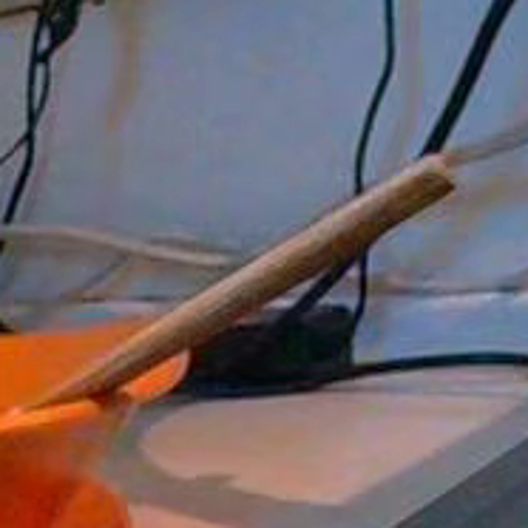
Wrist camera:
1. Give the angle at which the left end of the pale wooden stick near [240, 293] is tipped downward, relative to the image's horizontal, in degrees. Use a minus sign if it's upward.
31
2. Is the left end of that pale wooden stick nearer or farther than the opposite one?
Farther
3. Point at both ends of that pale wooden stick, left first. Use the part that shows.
[33, 416] and [450, 168]
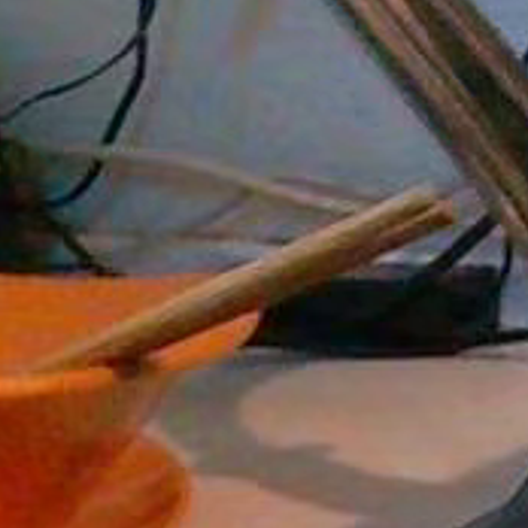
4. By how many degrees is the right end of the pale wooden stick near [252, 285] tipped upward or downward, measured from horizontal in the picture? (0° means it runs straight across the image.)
23 degrees upward
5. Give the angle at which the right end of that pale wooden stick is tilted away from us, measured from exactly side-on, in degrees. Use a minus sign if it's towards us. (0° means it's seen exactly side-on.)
-38
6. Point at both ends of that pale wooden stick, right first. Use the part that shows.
[447, 201] and [33, 379]
